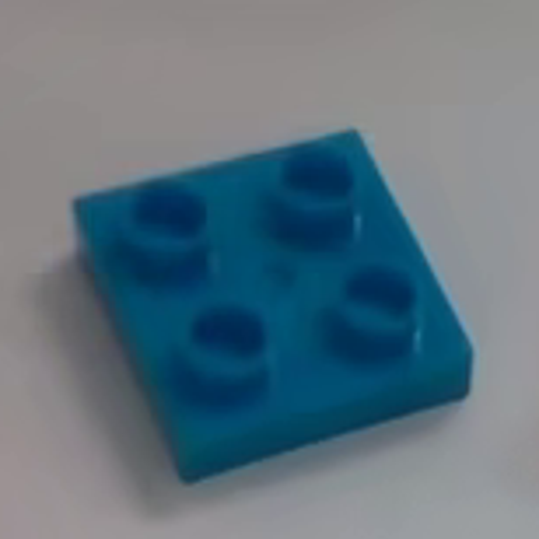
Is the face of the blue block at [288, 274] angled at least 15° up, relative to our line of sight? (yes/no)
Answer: yes
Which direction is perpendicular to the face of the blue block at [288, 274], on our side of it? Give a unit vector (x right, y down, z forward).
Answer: (0.02, -0.55, -0.83)
